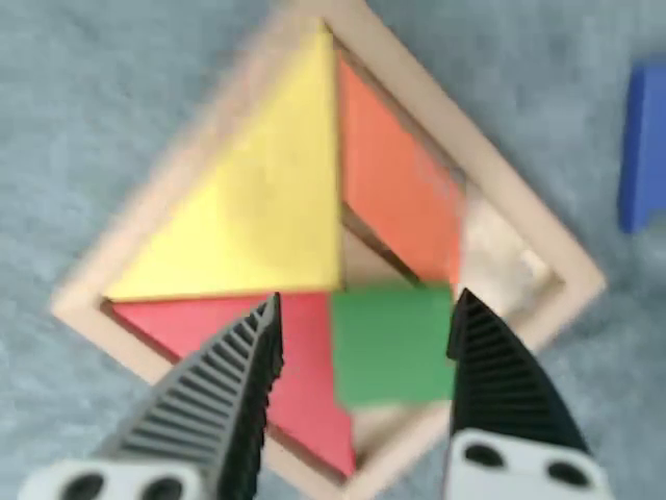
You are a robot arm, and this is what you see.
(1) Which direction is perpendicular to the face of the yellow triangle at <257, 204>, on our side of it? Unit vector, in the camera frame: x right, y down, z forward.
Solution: (0.05, 0.30, -0.95)
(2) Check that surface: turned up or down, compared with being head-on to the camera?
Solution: down
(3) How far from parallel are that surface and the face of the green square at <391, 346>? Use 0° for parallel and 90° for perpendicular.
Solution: 2 deg
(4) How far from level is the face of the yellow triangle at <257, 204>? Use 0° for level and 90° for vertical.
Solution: 1 deg
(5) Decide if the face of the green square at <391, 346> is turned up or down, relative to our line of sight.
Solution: down
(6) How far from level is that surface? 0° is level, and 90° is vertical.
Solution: 2 deg
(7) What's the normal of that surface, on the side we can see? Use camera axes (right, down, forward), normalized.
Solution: (0.04, 0.28, -0.96)
